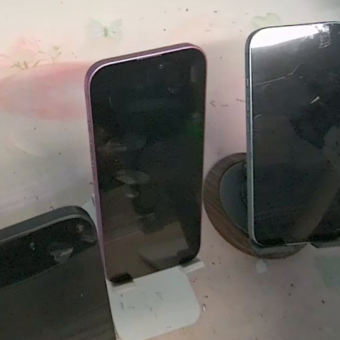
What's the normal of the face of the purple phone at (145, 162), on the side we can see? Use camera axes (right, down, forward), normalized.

[0.43, 0.48, -0.76]

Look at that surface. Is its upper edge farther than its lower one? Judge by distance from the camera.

No

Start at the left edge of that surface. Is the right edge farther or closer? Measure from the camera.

Farther

